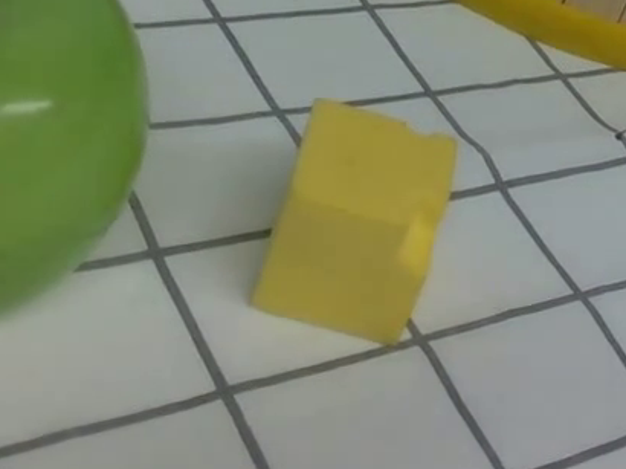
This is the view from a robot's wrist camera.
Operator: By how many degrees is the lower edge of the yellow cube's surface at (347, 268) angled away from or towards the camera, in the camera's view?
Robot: 42° away from the camera.
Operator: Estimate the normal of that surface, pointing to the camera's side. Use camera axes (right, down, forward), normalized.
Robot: x=-0.13, y=0.64, z=-0.75
